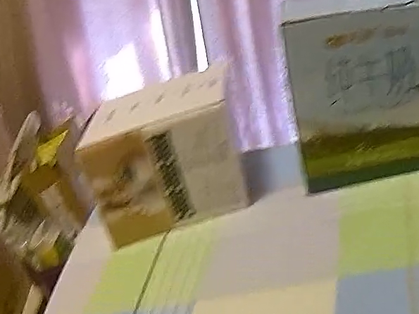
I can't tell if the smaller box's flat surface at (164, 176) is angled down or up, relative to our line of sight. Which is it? Down.
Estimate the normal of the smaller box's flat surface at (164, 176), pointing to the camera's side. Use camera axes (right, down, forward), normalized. [-0.02, 0.44, -0.90]
